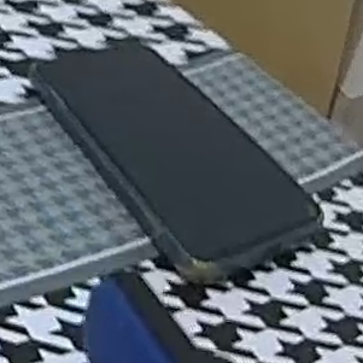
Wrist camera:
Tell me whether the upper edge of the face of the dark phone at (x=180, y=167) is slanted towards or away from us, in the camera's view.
Away

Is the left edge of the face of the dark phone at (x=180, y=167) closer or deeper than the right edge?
Closer

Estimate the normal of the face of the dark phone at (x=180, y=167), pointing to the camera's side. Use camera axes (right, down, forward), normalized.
x=0.18, y=-0.77, z=-0.62

